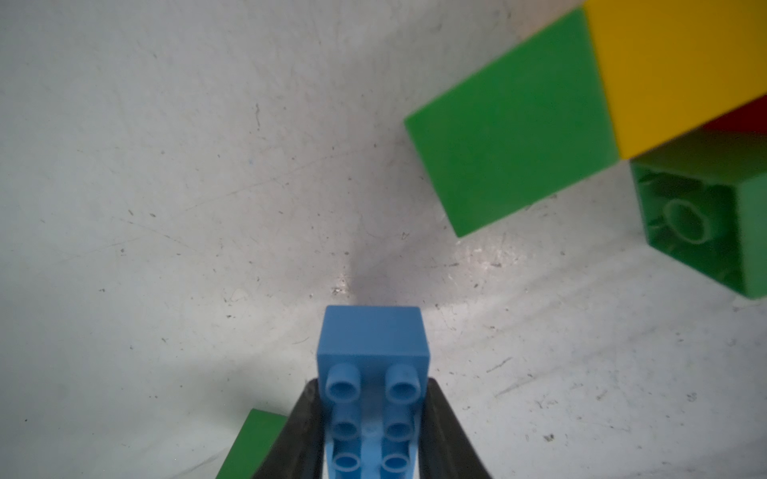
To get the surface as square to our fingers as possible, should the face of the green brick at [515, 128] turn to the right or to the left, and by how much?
Turn it 7 deg right

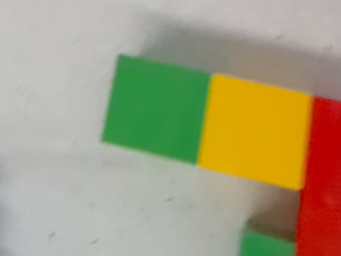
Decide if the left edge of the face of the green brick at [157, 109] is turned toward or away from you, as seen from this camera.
Away

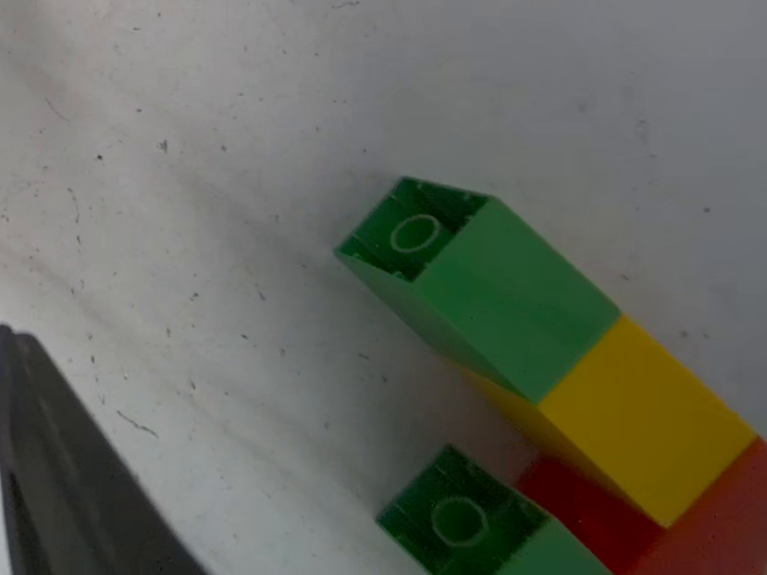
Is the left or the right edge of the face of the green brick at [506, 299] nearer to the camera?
Left

